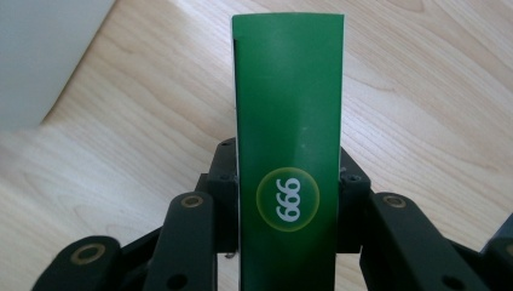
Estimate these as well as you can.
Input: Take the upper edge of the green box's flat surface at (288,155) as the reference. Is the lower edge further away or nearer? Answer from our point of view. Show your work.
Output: Normal (right, down, forward): x=-0.01, y=0.17, z=-0.99
Result: further away
